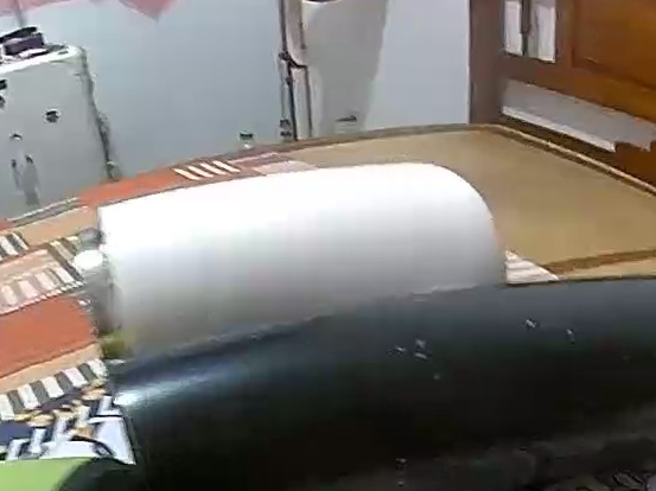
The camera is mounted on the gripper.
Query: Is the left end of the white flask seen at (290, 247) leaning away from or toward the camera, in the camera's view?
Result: toward
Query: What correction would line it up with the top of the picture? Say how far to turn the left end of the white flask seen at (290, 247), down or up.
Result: turn it up by 11°
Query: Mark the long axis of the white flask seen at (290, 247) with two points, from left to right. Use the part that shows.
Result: (88, 299) and (497, 219)
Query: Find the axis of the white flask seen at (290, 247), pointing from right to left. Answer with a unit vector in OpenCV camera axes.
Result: x=-0.94, y=0.19, z=-0.27
